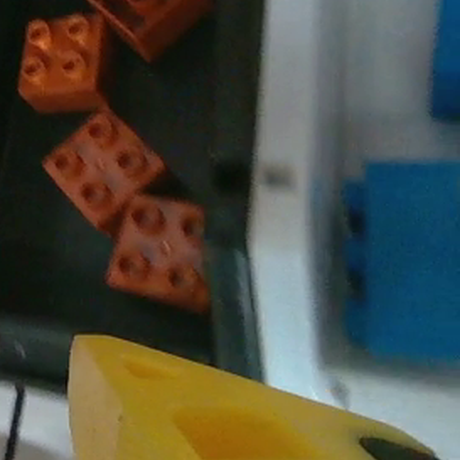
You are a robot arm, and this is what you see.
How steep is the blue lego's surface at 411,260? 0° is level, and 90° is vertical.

1 degree.

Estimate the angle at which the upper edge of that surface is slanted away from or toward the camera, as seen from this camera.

14 degrees away from the camera.

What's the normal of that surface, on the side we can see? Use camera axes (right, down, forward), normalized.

(-0.18, -0.27, -0.95)

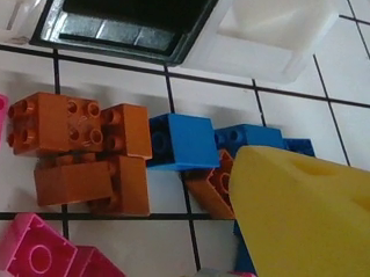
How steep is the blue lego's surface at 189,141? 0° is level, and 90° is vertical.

0 degrees.

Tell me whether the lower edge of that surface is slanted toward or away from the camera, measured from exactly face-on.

Toward the camera.

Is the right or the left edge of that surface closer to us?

The left edge.

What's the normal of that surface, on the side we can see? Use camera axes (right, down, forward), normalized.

(0.71, -0.18, -0.68)

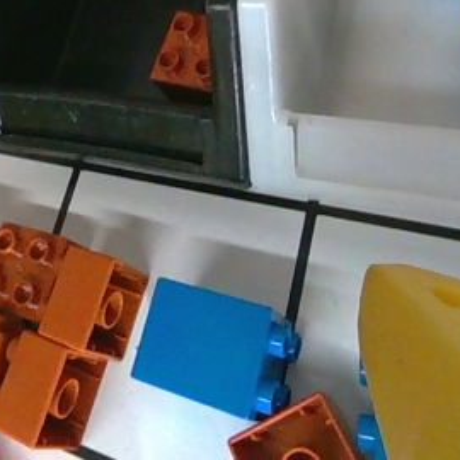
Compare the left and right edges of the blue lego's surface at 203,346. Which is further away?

The left edge.

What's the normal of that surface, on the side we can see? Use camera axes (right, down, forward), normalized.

(-0.27, -0.25, -0.93)

